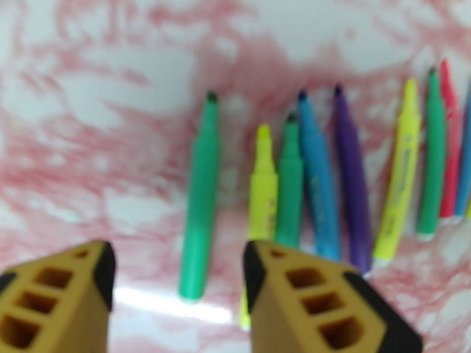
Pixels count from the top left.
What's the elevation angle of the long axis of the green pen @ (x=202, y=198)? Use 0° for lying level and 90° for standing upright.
4°.
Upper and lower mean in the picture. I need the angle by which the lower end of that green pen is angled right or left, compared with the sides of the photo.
6° left.
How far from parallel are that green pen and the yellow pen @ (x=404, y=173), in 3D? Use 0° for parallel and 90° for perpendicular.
9°.
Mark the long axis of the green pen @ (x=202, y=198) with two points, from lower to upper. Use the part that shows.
(x=189, y=299) and (x=211, y=92)
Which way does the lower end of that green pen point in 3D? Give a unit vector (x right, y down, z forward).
[-0.08, 1.00, -0.02]
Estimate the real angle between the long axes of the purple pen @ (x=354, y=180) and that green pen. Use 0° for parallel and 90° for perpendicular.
16°.
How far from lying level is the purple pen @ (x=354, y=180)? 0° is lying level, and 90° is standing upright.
2°.
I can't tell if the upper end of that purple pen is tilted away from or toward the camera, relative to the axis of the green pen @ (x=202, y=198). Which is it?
Toward the camera.
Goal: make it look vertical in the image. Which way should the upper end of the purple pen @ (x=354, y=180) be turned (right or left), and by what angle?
Turn it 8° right.
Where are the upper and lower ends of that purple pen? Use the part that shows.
(x=334, y=85) and (x=361, y=275)
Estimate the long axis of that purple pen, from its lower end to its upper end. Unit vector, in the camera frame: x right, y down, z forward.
[-0.18, -0.98, -0.03]
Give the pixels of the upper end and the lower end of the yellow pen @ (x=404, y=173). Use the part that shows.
(x=411, y=79) and (x=381, y=264)
